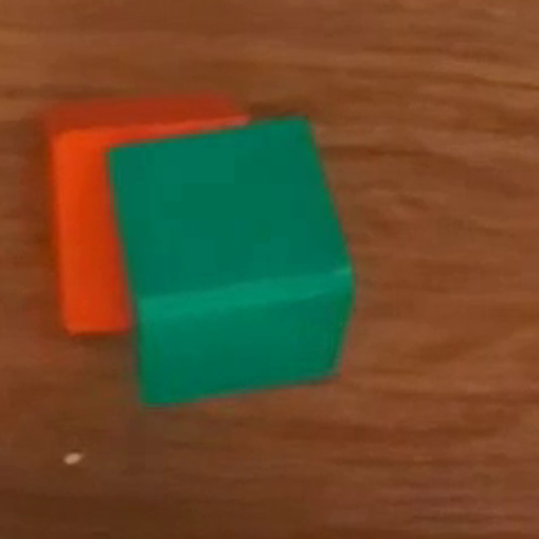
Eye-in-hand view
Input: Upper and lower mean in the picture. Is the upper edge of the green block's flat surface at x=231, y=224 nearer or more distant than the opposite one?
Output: More distant.
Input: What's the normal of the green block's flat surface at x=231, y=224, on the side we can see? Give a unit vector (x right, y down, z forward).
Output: x=0.00, y=-0.40, z=-0.92
